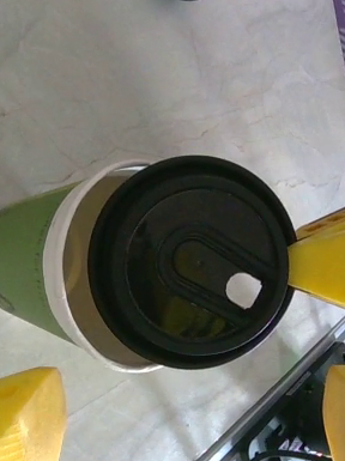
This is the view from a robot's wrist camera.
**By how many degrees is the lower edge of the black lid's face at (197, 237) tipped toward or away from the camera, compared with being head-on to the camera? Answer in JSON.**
{"direction": "toward", "degrees": 1}

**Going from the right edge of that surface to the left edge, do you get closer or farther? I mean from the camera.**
Closer.

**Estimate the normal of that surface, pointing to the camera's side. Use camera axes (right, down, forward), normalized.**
x=0.28, y=-0.03, z=-0.96

